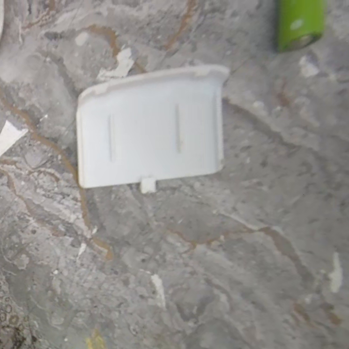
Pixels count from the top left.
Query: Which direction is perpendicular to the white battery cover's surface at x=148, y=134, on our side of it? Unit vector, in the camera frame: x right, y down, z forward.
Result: (0.40, -0.19, -0.90)
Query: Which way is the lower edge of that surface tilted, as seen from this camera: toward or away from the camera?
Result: toward
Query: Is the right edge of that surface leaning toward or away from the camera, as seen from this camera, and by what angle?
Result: 21° away
